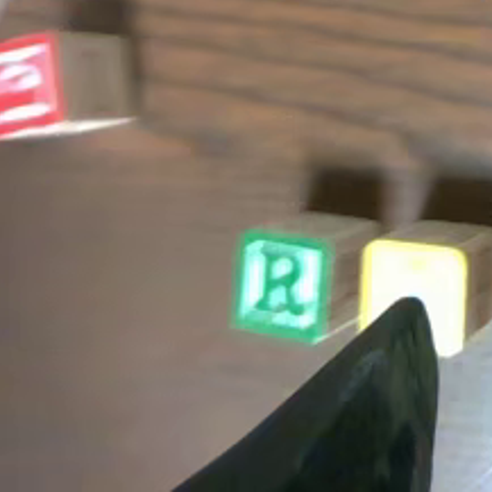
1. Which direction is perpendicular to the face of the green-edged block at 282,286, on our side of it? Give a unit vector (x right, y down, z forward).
[-0.59, 0.17, -0.79]
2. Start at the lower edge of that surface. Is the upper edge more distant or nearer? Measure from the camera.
Nearer.
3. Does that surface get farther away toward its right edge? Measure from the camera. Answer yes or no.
No.
